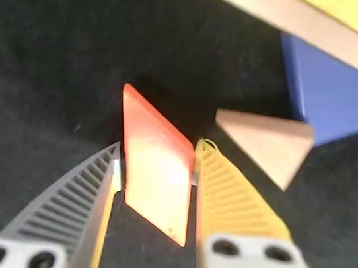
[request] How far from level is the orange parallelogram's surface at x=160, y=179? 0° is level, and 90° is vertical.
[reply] 8°
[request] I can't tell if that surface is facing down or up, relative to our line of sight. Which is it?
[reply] down
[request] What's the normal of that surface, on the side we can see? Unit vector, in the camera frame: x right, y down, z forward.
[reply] x=0.02, y=0.48, z=-0.88
